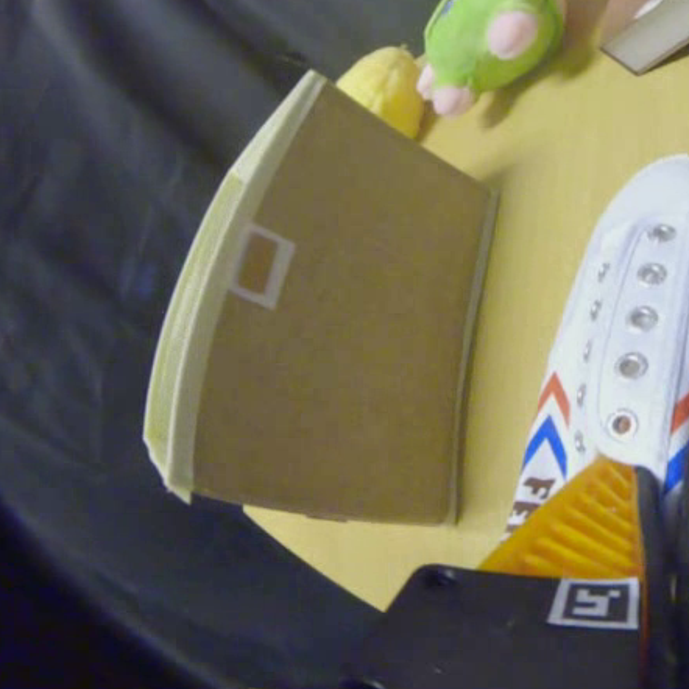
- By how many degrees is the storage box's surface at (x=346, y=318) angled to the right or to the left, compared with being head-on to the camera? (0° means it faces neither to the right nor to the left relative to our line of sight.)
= 28 deg right.
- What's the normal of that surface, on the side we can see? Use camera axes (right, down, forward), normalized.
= (0.46, -0.08, -0.88)
